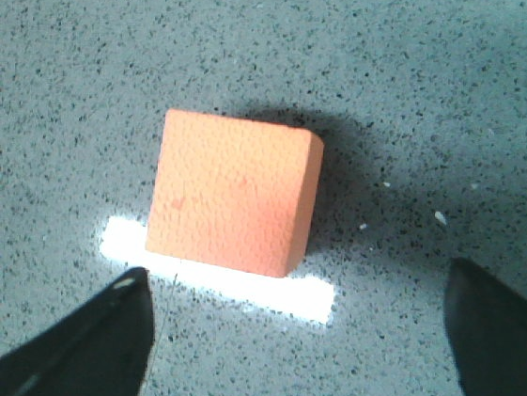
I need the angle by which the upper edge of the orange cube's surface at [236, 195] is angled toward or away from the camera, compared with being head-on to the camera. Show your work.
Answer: Normal (right, down, forward): x=-0.21, y=0.01, z=-0.98
Result: 0°
